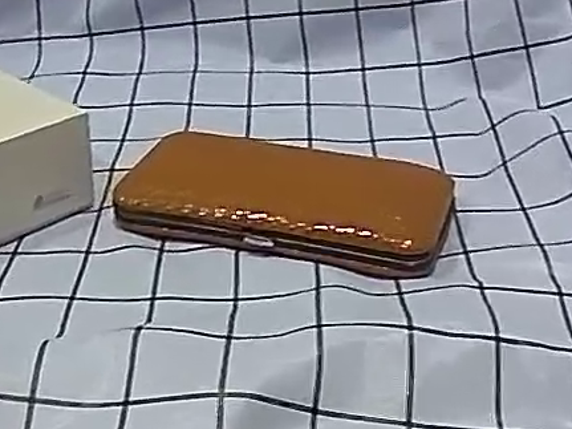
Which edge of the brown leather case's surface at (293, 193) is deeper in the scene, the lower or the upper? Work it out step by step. Normal (right, down, forward): [0.00, -0.84, -0.54]
Result: Upper.
